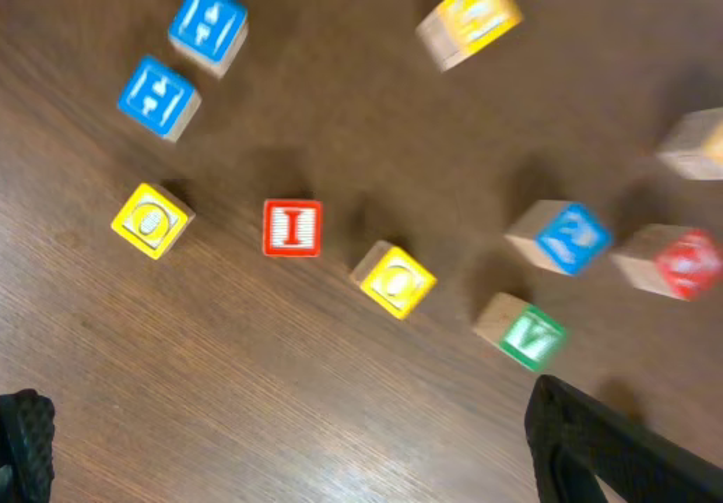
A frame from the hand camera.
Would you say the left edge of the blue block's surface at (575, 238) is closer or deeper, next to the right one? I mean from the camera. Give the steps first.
Normal (right, down, forward): [0.22, 0.12, -0.97]
Result: closer
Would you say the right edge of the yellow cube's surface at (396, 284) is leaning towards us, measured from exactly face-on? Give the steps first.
Normal (right, down, forward): [0.18, 0.12, -0.98]
Result: nope
